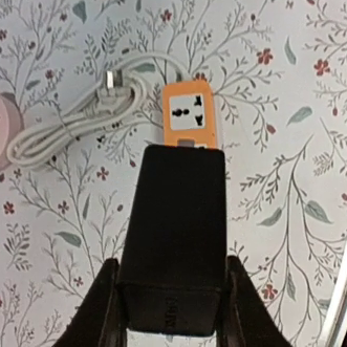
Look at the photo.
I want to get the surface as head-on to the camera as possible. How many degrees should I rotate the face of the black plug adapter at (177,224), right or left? Turn it left by 2 deg
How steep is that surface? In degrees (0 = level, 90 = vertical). 41 deg
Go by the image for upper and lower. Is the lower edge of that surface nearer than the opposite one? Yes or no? Yes
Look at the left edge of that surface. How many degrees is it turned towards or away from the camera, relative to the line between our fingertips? Towards by 1 deg
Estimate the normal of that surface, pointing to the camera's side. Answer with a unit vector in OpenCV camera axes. [0.02, -0.66, -0.75]
